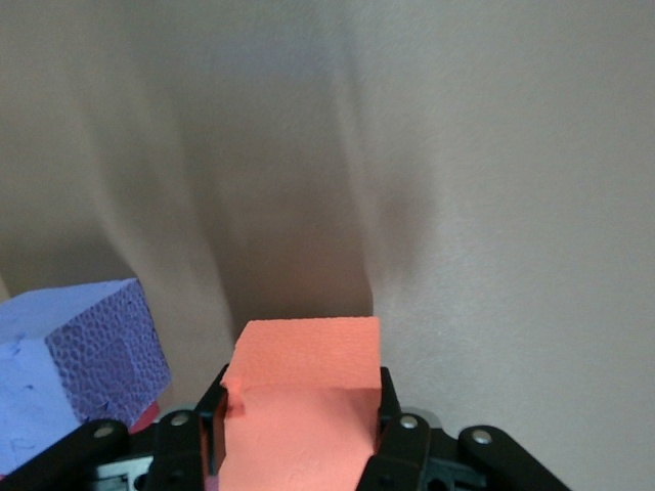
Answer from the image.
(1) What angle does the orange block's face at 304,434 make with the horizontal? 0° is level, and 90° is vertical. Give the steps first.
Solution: Normal (right, down, forward): (-0.06, 0.14, -0.99)
Up: (-0.09, 0.27, -0.96)
Result: 8 degrees.
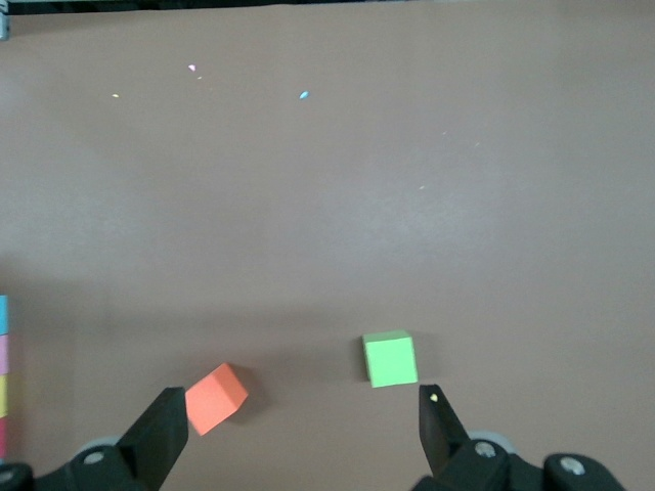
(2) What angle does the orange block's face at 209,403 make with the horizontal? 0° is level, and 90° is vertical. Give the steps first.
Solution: Normal (right, down, forward): (-0.07, -0.04, -1.00)
Up: (-0.05, -0.02, -1.00)
Result: 1 degree.
